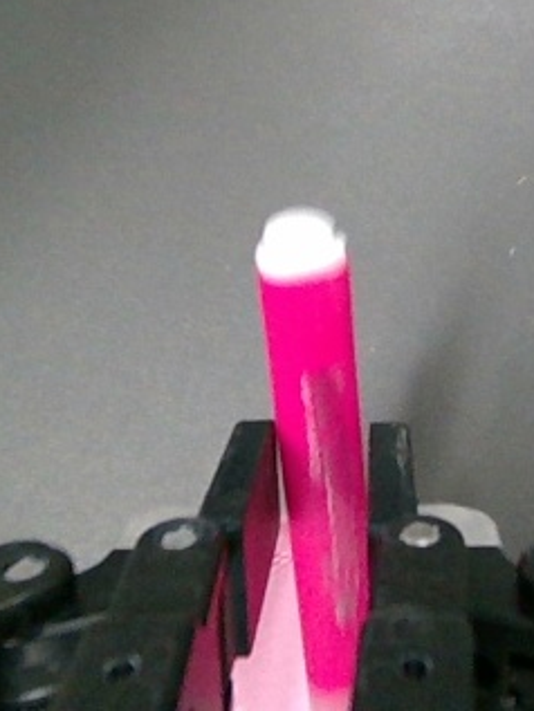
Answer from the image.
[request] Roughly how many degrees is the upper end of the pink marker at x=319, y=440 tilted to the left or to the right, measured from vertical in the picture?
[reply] Left by 5 deg.
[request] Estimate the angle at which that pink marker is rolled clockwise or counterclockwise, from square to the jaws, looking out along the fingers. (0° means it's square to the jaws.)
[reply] CCW by 2 deg.
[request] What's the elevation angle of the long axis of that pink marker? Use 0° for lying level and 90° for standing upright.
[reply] 40 deg.
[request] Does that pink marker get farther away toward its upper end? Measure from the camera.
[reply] No.
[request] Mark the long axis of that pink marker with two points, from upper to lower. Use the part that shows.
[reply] x=301, y=209 and x=340, y=706
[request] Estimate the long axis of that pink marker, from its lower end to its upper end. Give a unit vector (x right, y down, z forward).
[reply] (-0.10, -0.88, -0.46)
